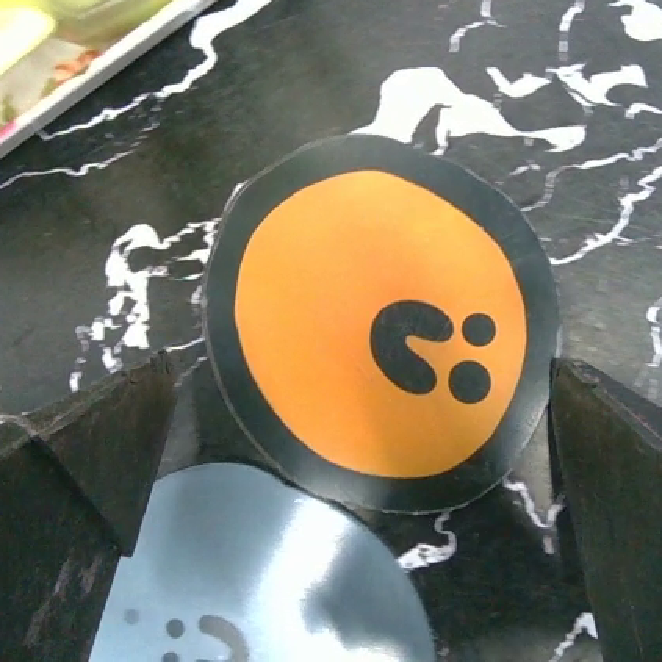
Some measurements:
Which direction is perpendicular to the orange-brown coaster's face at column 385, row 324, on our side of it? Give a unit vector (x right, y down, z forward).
(-0.22, -0.07, -0.97)
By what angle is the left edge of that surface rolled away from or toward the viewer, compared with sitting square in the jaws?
Away by 8°.
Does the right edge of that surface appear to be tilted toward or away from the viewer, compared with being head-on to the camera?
Toward.
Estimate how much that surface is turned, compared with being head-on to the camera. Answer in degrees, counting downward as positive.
-4
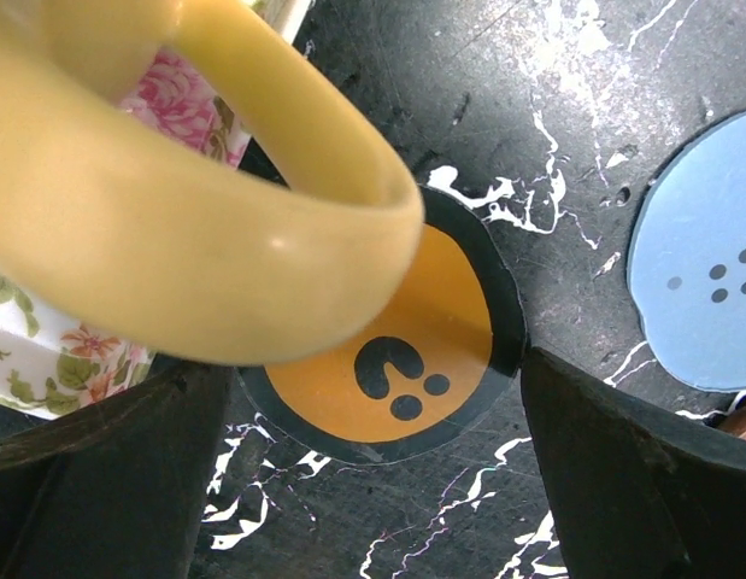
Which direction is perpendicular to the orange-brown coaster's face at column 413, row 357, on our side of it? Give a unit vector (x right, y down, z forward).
(0.00, 0.46, -0.89)
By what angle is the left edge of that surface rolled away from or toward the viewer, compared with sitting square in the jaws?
Toward by 1°.
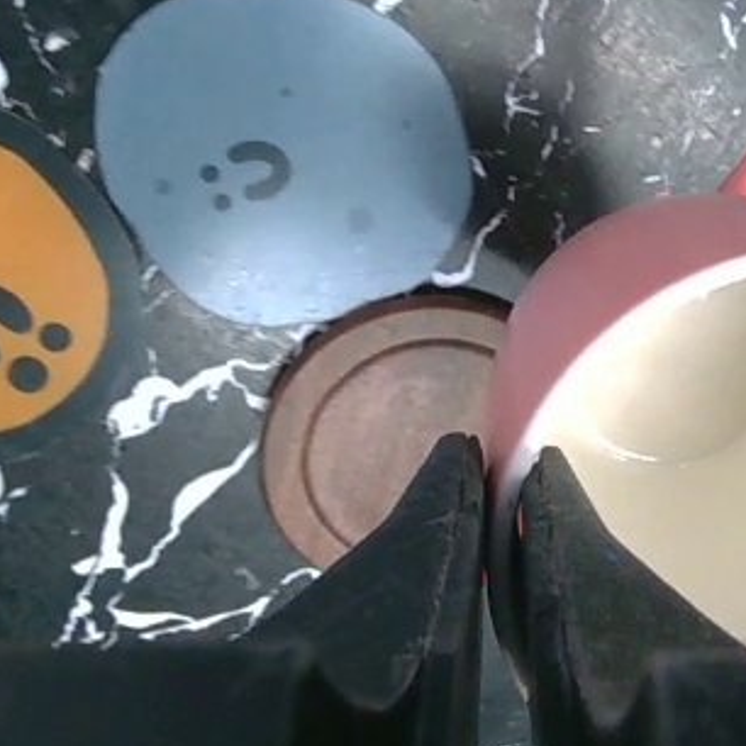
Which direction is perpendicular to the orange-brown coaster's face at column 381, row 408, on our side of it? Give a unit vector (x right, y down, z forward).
(0.10, 0.40, -0.91)
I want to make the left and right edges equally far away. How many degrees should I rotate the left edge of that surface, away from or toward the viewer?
Turn it away from the viewer by 7°.
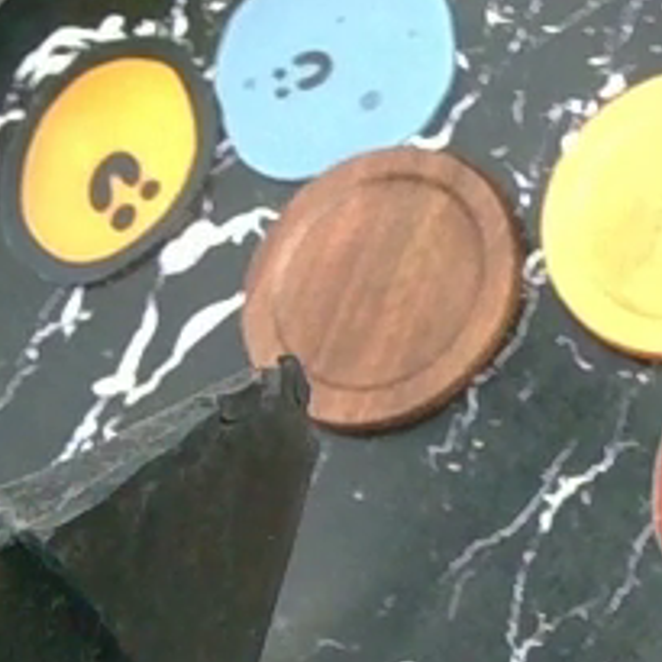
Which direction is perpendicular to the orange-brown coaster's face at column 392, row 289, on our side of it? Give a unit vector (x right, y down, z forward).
(-0.49, -0.33, -0.80)
